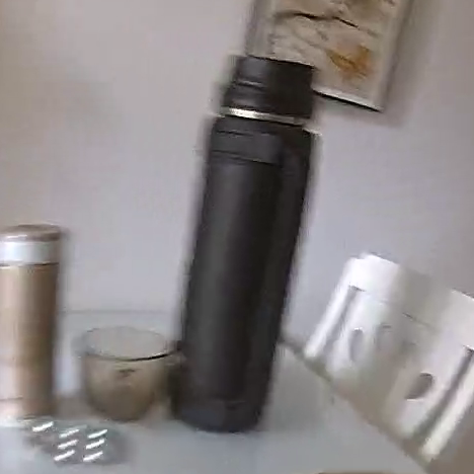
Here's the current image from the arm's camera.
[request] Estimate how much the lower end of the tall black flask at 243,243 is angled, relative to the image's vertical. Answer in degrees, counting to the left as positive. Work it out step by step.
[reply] Ends: lower 215,433; upper 276,57
Result: 9
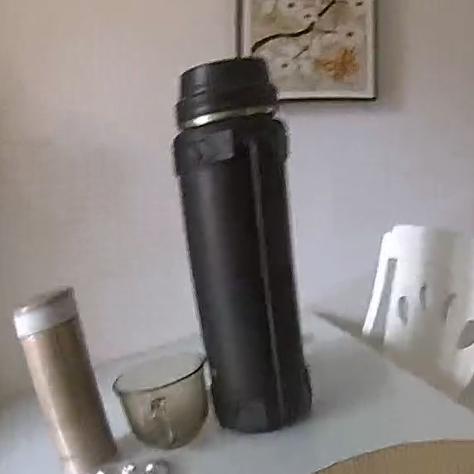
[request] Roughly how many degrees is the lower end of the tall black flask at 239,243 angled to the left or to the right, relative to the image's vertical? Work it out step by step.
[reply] Ends: lower 269,432; upper 223,58
Result: 7° to the right
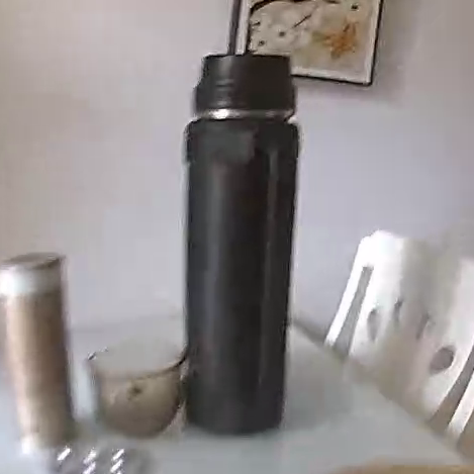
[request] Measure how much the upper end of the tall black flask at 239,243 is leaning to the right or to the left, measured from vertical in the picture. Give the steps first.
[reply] Ends: upper 248,54; lower 239,433
Result: 1° to the right
